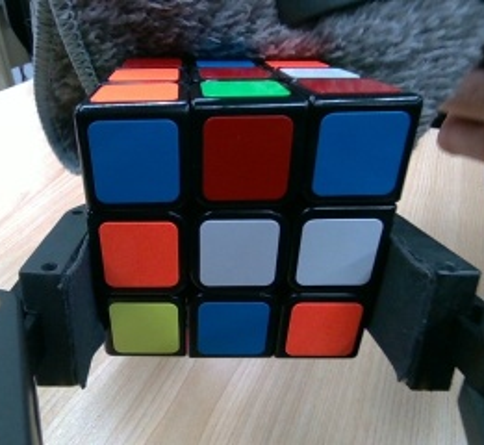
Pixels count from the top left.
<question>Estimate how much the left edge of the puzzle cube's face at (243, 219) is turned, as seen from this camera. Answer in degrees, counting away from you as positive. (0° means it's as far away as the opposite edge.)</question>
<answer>-7</answer>
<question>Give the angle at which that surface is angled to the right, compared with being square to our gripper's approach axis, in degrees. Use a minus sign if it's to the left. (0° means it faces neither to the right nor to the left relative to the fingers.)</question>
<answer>-1</answer>
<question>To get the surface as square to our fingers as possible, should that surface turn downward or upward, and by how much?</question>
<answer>Turn it up by 9°.</answer>
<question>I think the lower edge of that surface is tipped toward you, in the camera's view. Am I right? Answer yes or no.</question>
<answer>No.</answer>
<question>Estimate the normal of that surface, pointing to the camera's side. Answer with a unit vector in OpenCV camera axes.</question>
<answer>x=0.11, y=0.45, z=-0.89</answer>
